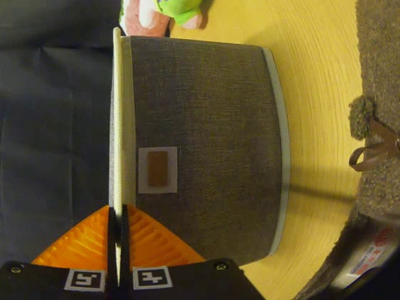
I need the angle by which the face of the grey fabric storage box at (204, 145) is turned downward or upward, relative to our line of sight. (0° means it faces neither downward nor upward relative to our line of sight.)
3° upward.

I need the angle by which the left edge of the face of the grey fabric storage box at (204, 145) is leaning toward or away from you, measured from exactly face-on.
28° toward me.

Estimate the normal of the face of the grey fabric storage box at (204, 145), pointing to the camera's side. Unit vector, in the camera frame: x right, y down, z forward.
x=0.45, y=-0.03, z=-0.89

